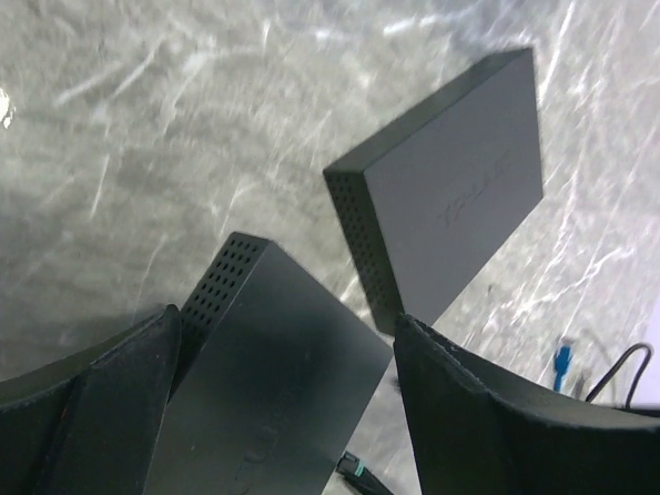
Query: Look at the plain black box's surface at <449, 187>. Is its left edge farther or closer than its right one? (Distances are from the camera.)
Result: Closer.
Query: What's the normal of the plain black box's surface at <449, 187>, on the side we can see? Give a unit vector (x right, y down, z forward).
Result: [0.69, 0.14, -0.71]
